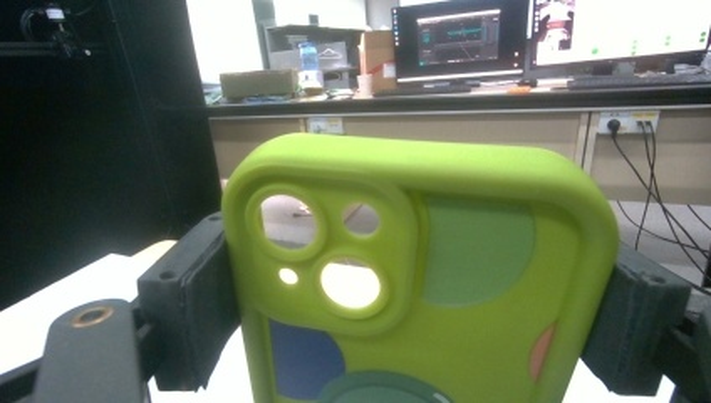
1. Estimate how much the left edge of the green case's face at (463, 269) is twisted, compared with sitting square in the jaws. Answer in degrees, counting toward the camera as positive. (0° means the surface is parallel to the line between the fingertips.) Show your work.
Normal (right, down, forward): [-0.16, 0.33, -0.93]
Line between the fingertips: [1.00, 0.01, 0.01]
Result: -9
